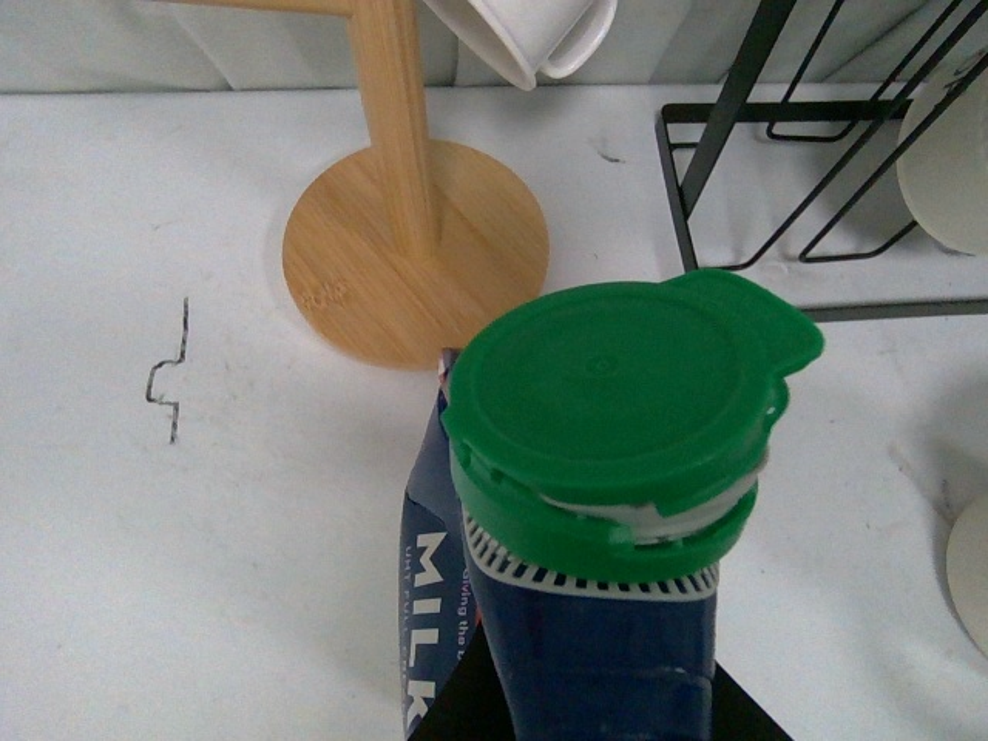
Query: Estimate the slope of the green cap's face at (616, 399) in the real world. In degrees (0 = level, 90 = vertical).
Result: 23 deg.
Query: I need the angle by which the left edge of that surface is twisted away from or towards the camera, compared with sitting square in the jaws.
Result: 10 deg away.
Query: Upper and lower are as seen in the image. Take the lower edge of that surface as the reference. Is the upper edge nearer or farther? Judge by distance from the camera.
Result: Farther.
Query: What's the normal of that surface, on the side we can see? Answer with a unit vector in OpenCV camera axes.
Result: (-0.15, -0.68, -0.72)
